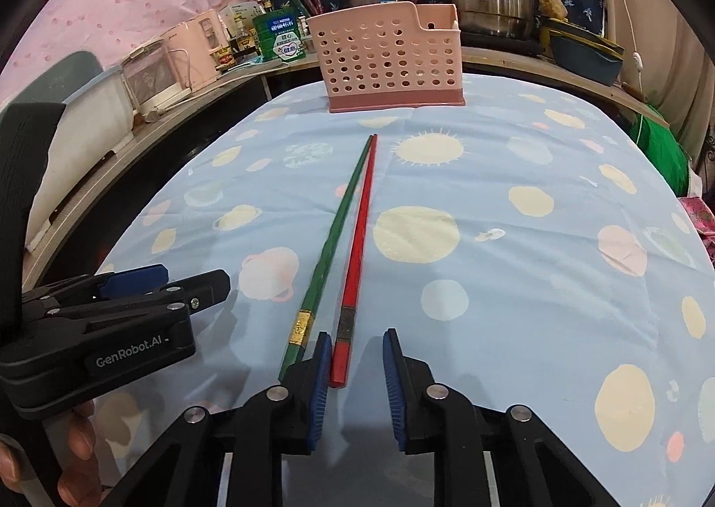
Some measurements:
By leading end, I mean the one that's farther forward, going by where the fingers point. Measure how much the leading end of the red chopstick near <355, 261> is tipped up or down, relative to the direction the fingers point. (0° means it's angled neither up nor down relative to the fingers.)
39 deg up.

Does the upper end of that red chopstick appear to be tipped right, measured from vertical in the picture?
Yes.

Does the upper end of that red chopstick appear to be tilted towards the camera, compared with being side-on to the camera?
No.

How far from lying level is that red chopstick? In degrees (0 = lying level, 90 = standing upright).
0 deg.

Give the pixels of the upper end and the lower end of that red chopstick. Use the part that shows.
<375, 134> and <336, 388>

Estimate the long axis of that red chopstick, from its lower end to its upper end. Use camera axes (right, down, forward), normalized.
(0.11, -0.75, 0.65)

